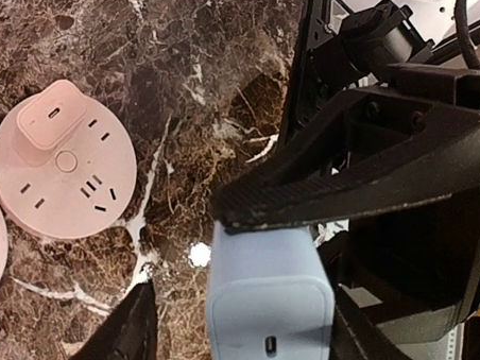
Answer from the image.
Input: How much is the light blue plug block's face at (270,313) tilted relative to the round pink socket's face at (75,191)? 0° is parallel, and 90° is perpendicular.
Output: 50 degrees
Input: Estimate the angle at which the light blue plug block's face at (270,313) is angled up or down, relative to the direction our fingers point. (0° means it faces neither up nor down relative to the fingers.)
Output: up by 13 degrees
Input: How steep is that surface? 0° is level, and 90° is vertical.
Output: 50 degrees
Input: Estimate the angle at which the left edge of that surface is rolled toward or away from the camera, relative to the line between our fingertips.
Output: 0 degrees
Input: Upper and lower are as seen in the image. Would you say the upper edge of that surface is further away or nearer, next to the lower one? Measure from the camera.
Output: nearer
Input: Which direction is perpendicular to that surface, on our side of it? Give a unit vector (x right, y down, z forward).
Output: (0.02, 0.38, -0.93)
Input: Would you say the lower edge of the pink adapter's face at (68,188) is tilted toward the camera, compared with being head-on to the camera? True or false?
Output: true
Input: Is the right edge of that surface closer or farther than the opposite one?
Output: farther
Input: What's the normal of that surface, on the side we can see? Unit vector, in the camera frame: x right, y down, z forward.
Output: (0.61, -0.22, -0.77)
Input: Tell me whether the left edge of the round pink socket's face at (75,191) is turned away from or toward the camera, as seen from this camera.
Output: toward the camera
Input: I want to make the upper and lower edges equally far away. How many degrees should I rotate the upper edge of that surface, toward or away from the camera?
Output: turn it toward the camera by 10 degrees
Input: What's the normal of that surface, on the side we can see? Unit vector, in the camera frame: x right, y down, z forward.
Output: (0.61, -0.22, -0.77)
